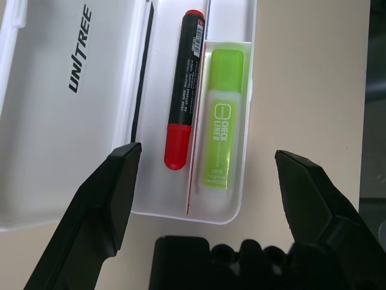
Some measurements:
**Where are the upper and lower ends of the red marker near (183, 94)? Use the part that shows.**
(194, 10) and (174, 170)

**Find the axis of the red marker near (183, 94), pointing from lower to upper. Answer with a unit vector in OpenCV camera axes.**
(0.12, -0.99, 0.12)

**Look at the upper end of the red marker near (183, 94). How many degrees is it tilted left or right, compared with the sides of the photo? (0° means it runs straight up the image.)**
right by 7°

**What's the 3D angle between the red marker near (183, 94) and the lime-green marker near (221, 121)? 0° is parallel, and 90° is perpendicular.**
1°

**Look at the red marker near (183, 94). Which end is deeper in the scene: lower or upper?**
upper

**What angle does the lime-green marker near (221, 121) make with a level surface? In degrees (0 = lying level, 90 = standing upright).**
0°

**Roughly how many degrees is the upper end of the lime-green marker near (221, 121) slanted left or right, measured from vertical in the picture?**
right by 5°

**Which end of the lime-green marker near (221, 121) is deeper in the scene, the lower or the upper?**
upper

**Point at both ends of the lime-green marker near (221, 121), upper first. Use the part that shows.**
(228, 49) and (215, 189)

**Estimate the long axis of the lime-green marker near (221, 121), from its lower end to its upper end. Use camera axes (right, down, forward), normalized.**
(0.11, -0.99, 0.13)

